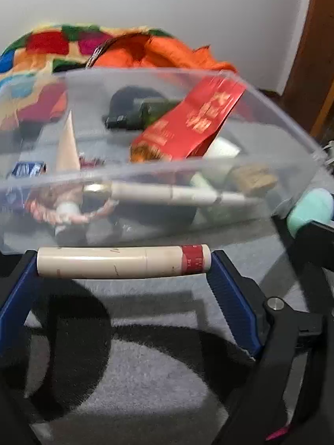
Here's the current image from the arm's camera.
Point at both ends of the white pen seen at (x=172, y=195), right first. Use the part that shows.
(x=261, y=201) and (x=83, y=188)
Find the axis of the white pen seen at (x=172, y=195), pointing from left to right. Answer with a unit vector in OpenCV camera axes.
x=0.87, y=0.02, z=0.50
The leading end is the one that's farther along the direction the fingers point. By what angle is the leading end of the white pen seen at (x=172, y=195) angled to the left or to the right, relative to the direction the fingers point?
To the right by 72°.
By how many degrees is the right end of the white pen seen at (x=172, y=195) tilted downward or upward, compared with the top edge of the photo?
Downward by 4°.
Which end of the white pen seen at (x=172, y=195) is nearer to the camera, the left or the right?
The left end.
